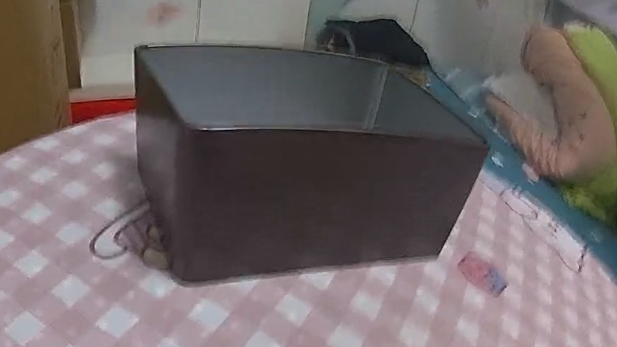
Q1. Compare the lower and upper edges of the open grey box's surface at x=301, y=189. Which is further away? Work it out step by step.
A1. Normal (right, down, forward): (0.42, 0.55, -0.72)
Result: Lower

